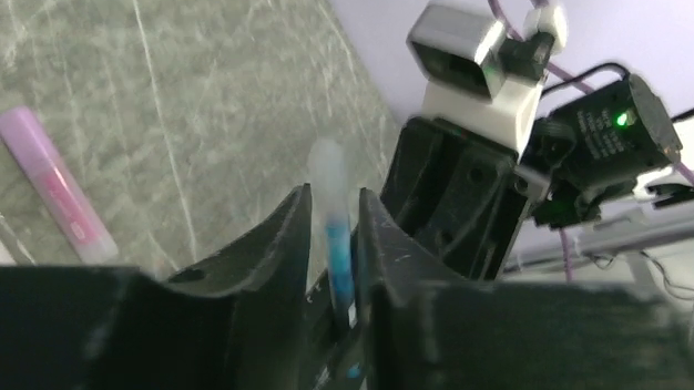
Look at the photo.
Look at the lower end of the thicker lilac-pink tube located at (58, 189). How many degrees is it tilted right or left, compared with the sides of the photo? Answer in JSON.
{"direction": "right", "degrees": 31}
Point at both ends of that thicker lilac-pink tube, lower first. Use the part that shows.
(102, 263) and (10, 109)
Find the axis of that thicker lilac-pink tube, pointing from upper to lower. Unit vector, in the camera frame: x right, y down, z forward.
[0.45, 0.87, 0.21]
